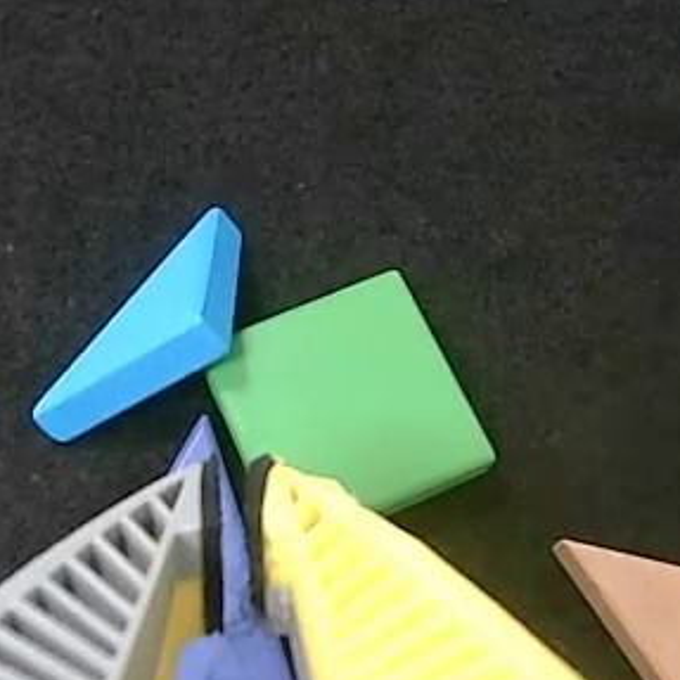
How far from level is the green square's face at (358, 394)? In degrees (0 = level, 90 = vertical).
1 degree.

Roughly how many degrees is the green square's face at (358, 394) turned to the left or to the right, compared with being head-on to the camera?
4 degrees to the right.

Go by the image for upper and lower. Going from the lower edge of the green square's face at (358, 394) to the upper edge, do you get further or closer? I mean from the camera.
Further.

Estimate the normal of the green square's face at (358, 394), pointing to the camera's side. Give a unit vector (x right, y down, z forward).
(0.05, -0.37, -0.93)

